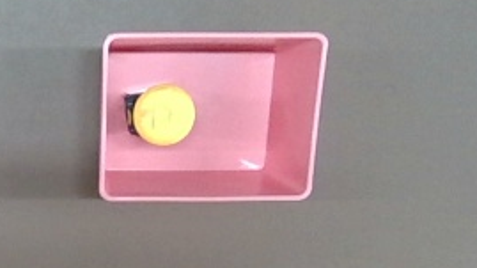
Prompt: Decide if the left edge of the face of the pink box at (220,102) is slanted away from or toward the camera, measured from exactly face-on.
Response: Toward

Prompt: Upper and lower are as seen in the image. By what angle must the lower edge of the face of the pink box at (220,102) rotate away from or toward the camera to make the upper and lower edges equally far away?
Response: Turn it 4° toward the camera

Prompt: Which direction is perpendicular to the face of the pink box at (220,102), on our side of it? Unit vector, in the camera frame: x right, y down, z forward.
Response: (0.30, 0.12, -0.95)

